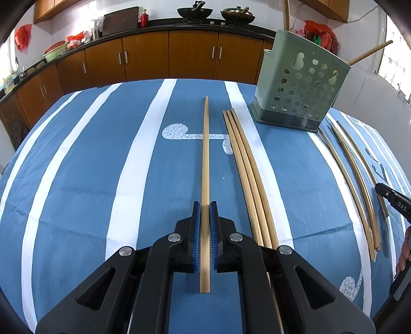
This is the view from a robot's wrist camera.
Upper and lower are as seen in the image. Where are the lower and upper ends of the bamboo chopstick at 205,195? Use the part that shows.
204,292 and 206,96
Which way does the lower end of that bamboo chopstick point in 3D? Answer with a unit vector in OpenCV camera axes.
x=-0.01, y=0.76, z=-0.65
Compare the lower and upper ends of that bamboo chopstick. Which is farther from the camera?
upper
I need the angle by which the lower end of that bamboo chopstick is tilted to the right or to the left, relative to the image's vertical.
left by 1 degree
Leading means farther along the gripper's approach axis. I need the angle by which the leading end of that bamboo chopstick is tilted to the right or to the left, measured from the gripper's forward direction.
right by 1 degree
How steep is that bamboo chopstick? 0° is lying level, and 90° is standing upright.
1 degree
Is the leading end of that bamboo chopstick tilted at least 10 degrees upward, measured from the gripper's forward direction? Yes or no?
yes
